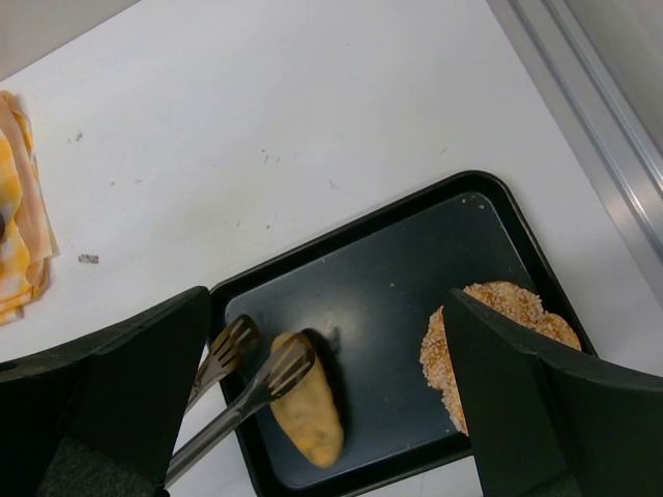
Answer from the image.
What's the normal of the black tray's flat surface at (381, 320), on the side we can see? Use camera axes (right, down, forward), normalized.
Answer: x=-0.23, y=-0.13, z=-0.96
